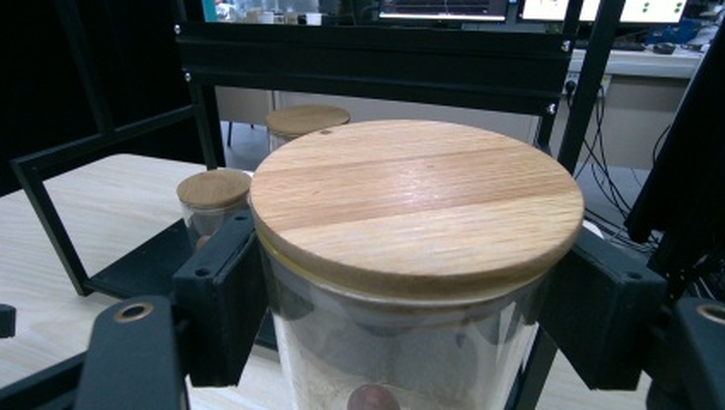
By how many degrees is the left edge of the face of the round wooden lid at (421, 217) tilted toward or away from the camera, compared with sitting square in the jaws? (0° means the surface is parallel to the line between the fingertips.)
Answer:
Away by 1°
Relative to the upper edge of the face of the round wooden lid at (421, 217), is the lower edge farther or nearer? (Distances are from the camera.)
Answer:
Nearer
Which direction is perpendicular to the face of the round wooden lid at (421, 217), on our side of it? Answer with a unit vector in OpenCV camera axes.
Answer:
(0.00, -0.84, -0.54)
